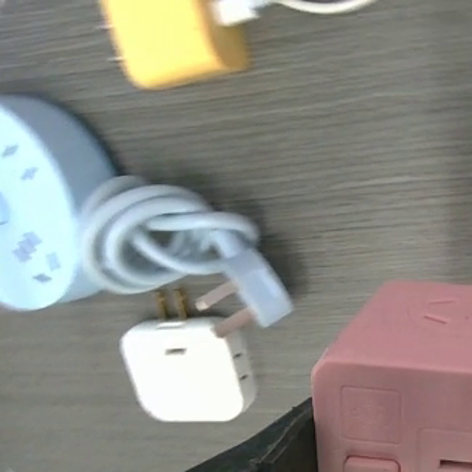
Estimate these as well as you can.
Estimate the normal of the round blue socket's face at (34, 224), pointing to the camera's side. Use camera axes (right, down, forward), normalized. [-0.60, 0.18, -0.78]
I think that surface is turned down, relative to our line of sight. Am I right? Yes
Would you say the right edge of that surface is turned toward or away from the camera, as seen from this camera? Toward the camera
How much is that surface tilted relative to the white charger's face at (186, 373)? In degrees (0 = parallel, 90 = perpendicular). 5°
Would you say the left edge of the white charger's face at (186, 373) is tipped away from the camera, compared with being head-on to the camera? Yes
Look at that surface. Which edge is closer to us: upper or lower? The upper edge
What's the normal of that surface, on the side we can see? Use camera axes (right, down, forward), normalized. [-0.53, 0.17, -0.83]
